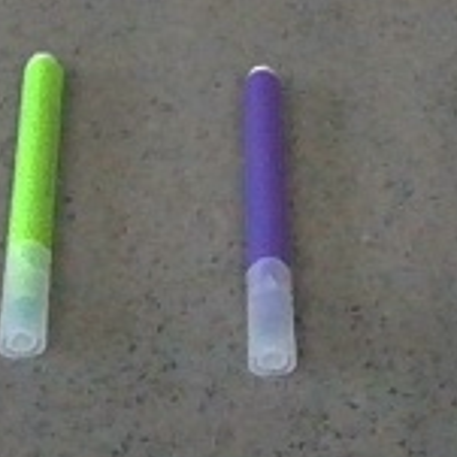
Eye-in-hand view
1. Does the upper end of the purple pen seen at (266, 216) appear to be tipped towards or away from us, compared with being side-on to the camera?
away from us
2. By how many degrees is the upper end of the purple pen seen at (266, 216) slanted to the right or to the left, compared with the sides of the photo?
2° to the left
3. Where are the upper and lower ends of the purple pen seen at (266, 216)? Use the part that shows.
(260, 67) and (273, 374)
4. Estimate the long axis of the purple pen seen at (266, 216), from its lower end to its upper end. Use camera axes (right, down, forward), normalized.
(-0.01, -0.77, 0.64)
